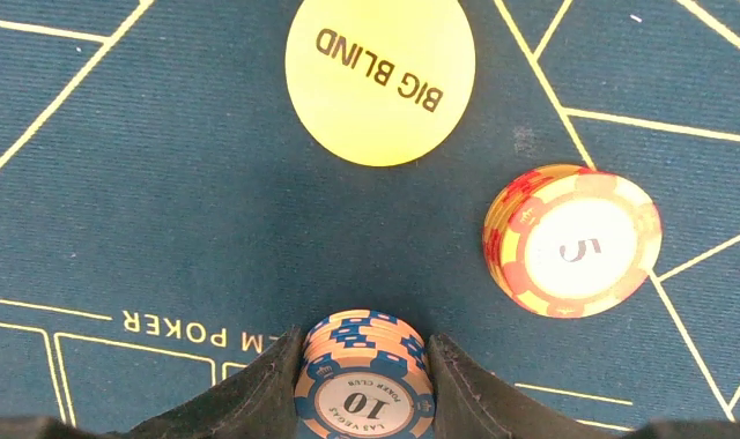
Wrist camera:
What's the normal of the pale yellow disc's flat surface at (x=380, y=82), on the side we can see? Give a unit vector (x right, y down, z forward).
[-0.08, 0.30, -0.95]
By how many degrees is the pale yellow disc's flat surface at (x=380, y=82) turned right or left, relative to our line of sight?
left by 3 degrees
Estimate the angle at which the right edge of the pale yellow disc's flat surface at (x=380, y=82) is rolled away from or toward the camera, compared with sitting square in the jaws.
toward by 5 degrees
